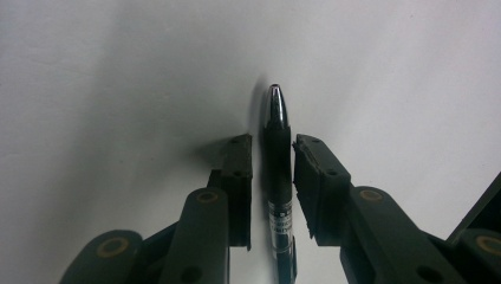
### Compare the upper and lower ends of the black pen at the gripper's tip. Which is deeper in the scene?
Lower.

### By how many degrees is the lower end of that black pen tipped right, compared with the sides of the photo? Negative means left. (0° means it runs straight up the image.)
3

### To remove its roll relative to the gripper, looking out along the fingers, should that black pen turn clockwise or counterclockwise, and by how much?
Turn it clockwise by 6°.

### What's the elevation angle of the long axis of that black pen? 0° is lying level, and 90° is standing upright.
2°.

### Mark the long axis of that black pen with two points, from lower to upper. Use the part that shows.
x=284, y=283 and x=274, y=84

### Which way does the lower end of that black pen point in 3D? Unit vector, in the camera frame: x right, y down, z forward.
[0.09, 0.86, 0.49]

